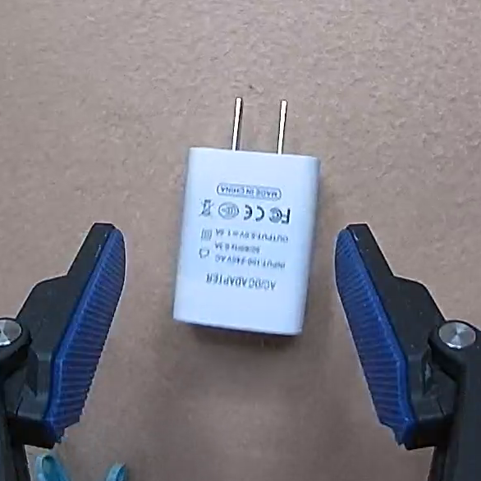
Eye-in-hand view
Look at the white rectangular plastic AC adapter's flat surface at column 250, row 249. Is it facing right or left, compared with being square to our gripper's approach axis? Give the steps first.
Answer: Normal (right, down, forward): x=-0.13, y=0.03, z=-0.99
Fingers: x=-0.02, y=-0.50, z=0.86
Result: left
